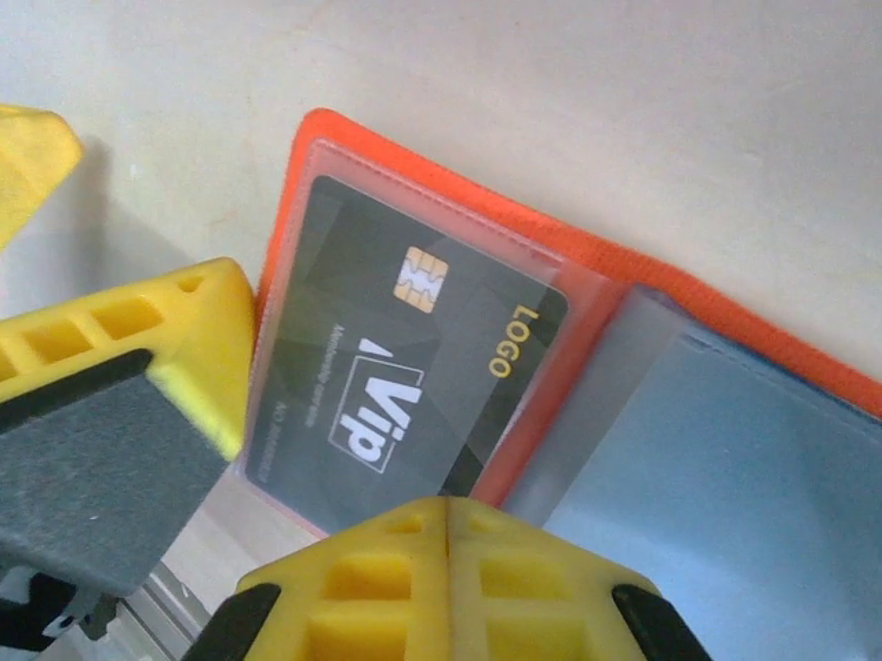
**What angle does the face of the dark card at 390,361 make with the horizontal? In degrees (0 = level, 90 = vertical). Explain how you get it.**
Normal (right, down, forward): (-0.40, 0.28, -0.87)
Up: (-0.53, 0.22, -0.82)
Result: 9 degrees

